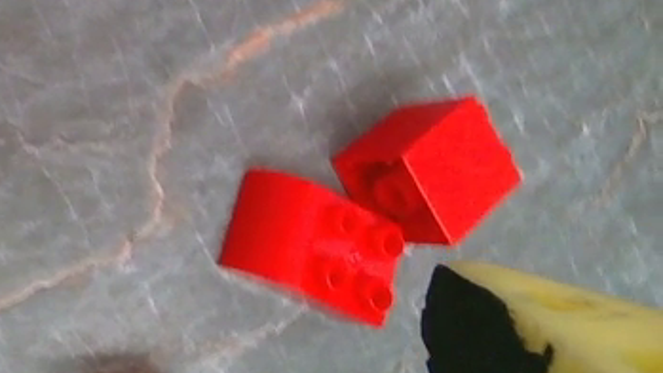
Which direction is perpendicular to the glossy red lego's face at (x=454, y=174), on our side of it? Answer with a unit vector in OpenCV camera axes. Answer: x=0.64, y=-0.05, z=-0.76
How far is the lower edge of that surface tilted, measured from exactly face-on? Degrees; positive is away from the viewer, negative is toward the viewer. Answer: -6
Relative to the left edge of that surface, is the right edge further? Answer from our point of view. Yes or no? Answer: Yes.
